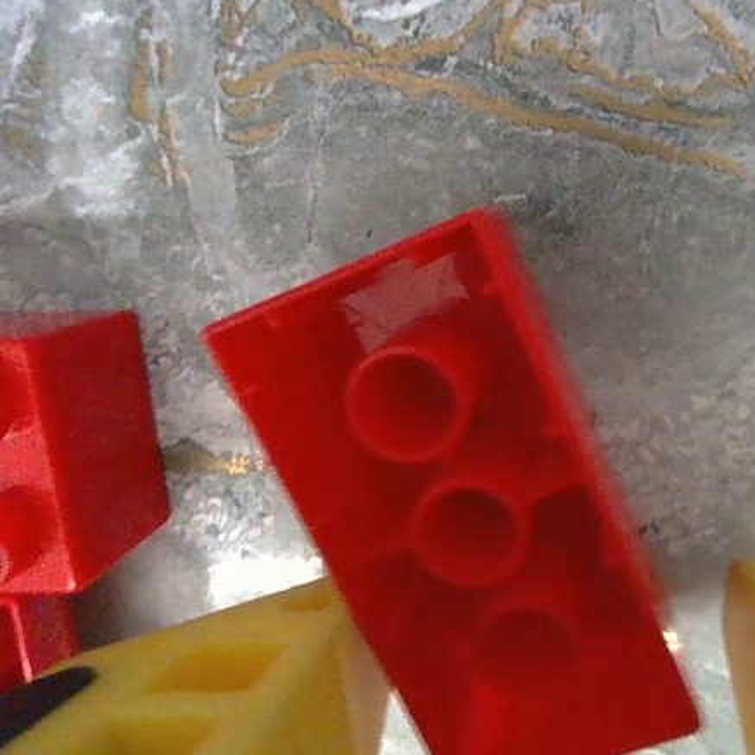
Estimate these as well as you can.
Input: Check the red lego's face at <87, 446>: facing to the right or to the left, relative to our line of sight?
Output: Right
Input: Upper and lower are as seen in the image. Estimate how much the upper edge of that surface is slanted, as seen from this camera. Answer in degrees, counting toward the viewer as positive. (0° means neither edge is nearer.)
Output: 4
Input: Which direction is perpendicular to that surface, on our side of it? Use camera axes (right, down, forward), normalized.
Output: x=0.94, y=0.01, z=-0.34
